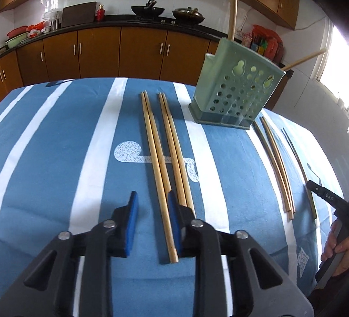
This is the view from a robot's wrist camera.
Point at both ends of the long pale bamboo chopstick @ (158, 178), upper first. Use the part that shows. (141, 92) and (174, 262)
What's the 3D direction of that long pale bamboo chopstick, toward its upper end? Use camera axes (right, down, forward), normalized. x=-0.23, y=-0.80, z=0.56
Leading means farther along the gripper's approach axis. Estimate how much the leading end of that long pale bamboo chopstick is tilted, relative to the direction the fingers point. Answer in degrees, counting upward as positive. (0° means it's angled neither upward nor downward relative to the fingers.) 38
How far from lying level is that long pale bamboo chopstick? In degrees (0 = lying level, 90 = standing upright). 0 degrees.
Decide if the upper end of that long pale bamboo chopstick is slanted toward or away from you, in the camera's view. Away from me.
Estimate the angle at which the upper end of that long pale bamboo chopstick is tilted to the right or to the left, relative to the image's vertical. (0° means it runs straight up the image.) To the left by 11 degrees.
